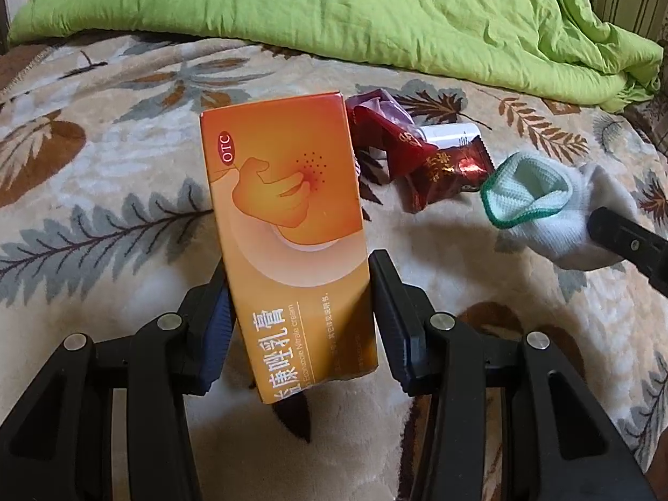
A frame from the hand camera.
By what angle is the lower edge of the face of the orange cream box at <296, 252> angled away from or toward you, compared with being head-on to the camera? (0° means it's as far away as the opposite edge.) Away by 9°
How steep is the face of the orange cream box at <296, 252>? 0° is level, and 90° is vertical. 44°
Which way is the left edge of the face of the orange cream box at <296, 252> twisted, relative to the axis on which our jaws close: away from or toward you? Toward
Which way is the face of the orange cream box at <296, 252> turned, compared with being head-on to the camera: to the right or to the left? Right
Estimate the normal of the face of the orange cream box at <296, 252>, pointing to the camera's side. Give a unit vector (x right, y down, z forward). x=0.30, y=0.14, z=-0.94
